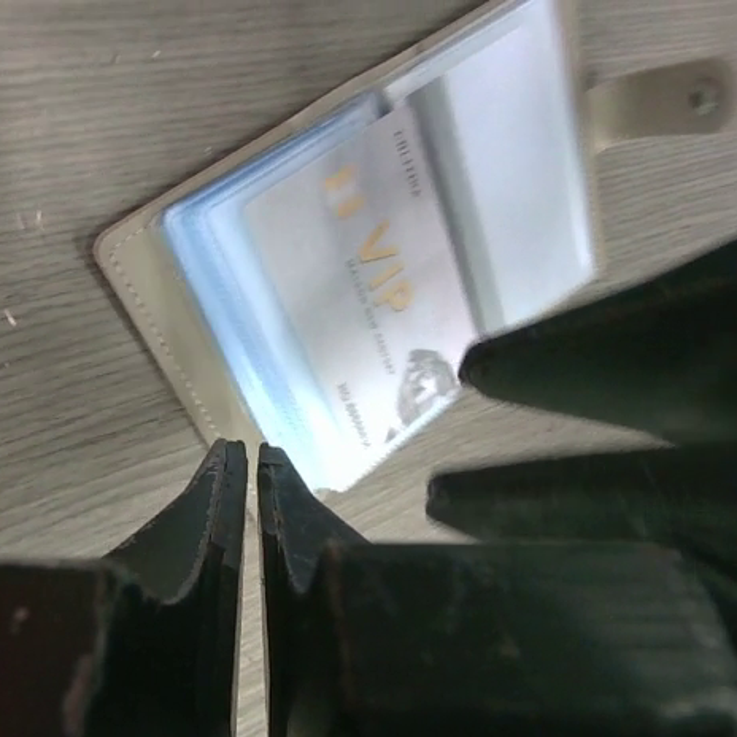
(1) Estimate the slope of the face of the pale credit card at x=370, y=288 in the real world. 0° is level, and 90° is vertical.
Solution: 2°
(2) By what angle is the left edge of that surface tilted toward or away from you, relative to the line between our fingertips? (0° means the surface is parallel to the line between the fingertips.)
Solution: 29° toward me
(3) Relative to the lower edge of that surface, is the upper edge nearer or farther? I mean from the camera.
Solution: nearer
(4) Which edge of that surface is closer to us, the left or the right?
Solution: the left edge
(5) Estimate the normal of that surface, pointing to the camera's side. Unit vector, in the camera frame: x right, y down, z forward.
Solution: [0.63, 0.24, -0.74]
